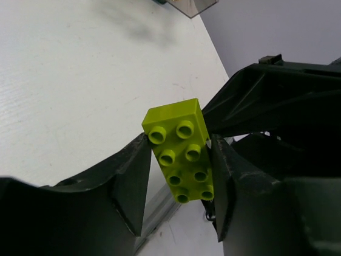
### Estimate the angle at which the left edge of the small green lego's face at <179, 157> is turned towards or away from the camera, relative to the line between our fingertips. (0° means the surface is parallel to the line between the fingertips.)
2° away

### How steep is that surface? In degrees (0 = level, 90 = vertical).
65°

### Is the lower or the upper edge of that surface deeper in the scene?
lower

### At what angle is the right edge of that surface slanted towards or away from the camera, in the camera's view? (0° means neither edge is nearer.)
5° towards

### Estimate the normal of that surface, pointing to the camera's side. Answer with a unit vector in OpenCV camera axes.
x=-0.11, y=0.49, z=-0.86

